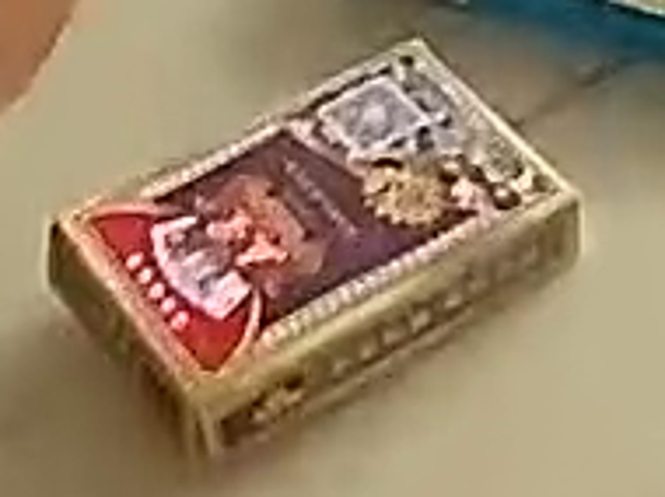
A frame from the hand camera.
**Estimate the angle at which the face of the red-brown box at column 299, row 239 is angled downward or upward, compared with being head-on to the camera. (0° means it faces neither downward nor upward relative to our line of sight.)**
up by 40 deg

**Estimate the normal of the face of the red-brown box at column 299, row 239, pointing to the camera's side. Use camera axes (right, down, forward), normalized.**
[-0.11, -0.64, -0.76]

